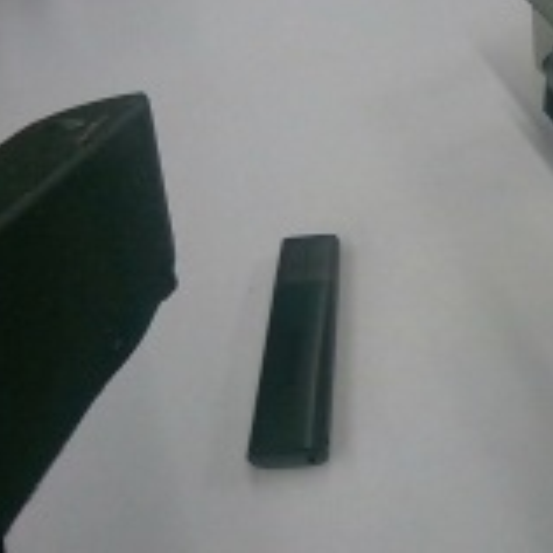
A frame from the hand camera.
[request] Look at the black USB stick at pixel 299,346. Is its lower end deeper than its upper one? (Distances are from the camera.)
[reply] no
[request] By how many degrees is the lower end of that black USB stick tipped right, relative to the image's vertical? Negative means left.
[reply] -6
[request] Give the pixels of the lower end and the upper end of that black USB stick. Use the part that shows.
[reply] 286,468 and 311,234
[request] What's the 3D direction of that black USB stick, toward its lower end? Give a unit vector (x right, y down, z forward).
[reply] [-0.10, 0.85, -0.52]
